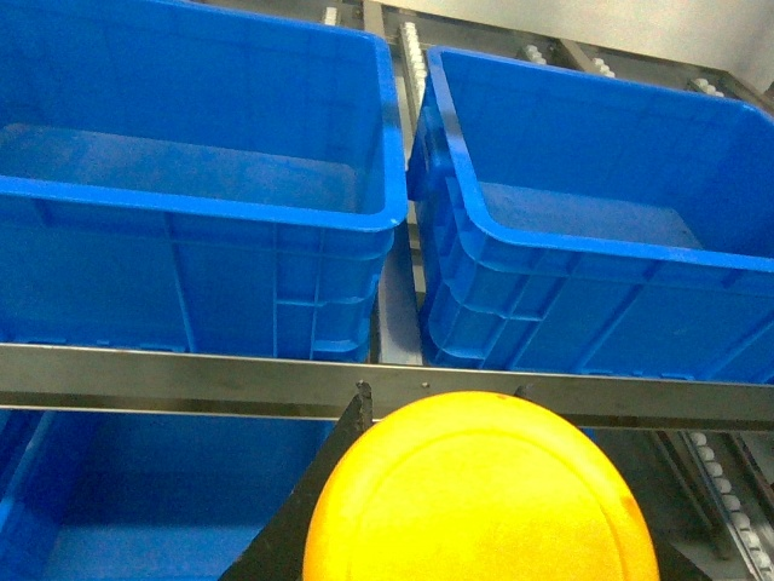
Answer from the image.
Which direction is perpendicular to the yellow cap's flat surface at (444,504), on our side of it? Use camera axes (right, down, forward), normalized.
x=-0.06, y=-0.55, z=-0.83

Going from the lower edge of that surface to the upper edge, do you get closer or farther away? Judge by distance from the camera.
farther away

